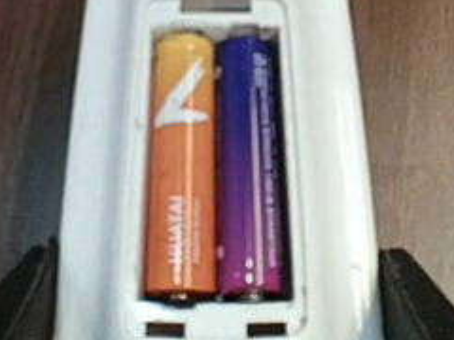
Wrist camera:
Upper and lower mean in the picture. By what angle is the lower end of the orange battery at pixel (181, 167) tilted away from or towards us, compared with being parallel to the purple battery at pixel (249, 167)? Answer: 0°
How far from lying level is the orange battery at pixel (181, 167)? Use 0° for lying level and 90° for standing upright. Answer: 4°
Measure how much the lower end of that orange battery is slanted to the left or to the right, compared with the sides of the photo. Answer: to the left by 2°
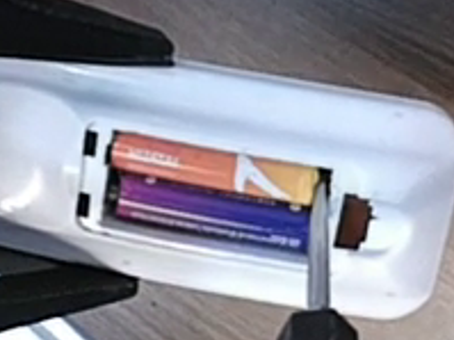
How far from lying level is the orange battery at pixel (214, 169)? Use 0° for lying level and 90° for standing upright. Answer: 29°
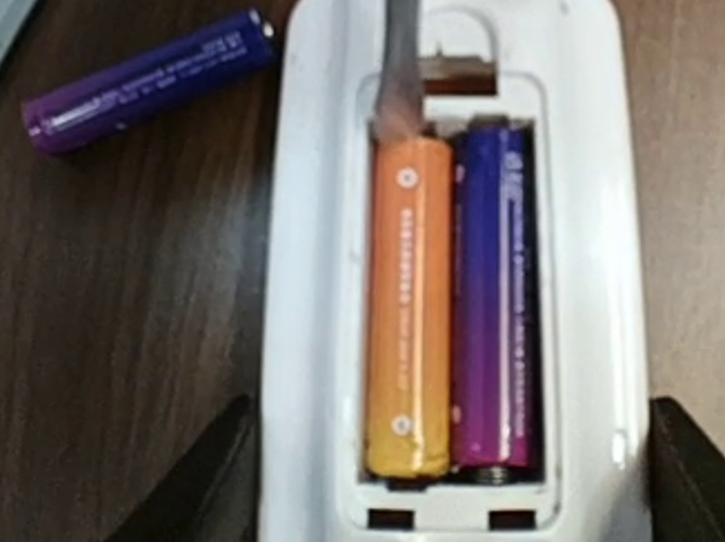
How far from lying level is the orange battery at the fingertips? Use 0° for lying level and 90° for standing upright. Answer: 5°
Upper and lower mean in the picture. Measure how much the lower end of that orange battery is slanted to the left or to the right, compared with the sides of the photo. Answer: to the left by 2°
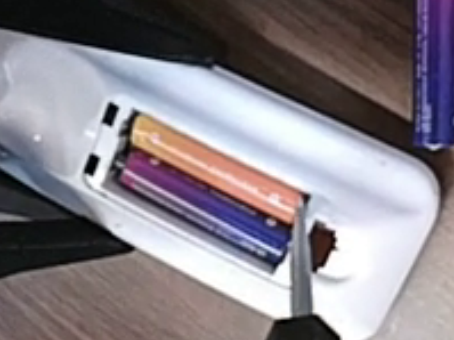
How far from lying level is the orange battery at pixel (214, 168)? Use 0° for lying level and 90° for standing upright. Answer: 8°
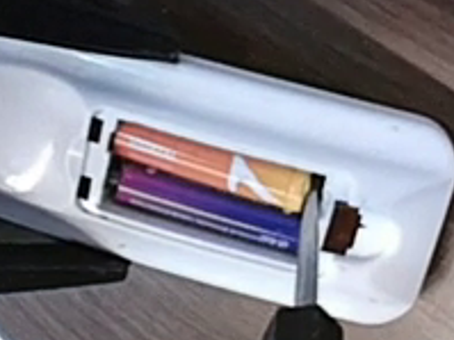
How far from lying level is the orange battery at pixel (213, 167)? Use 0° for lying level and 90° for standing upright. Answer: 27°
